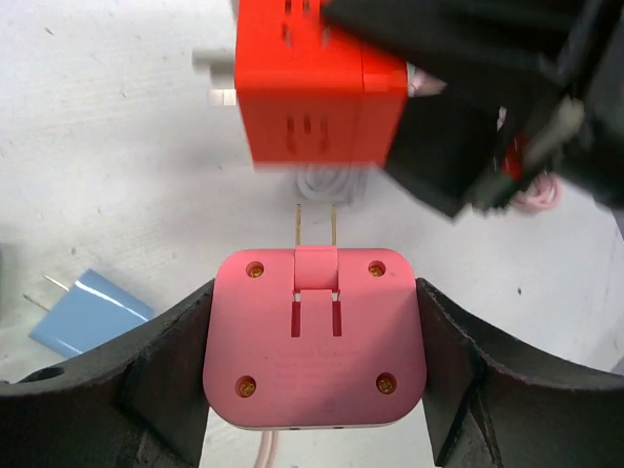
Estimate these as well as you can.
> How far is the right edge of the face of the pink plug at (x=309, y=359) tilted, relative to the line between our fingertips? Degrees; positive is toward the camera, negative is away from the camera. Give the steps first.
Normal (right, down, forward): x=-0.02, y=-0.45, z=-0.89
Line between the fingertips: x=1.00, y=0.01, z=-0.06
Result: -2
